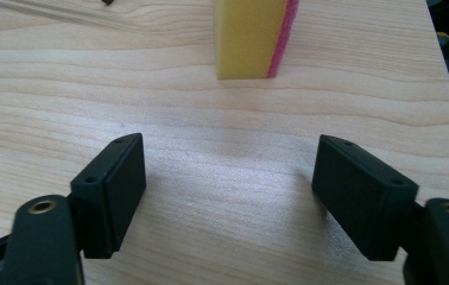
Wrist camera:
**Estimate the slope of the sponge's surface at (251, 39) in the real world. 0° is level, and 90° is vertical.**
88°

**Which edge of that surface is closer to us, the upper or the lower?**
upper

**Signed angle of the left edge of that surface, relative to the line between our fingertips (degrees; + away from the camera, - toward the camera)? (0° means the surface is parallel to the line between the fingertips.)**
-1

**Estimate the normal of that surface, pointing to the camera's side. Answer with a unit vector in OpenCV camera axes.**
(0.04, 0.90, -0.43)

